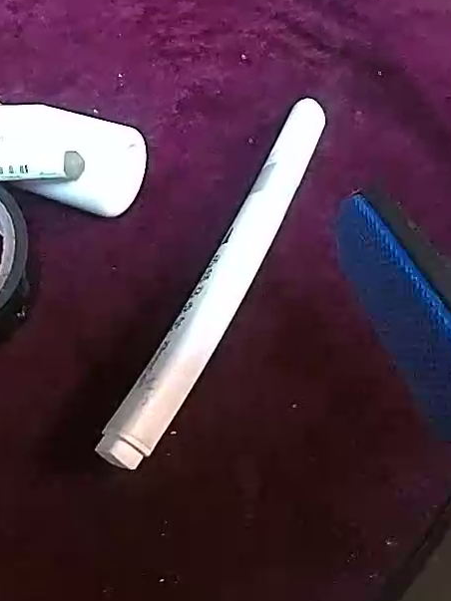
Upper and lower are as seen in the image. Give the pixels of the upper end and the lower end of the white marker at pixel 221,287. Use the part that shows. 313,100 and 113,464
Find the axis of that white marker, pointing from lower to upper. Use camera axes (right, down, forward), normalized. [0.42, -0.82, 0.40]
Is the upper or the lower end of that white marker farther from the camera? the upper end
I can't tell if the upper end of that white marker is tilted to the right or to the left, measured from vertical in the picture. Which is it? to the right
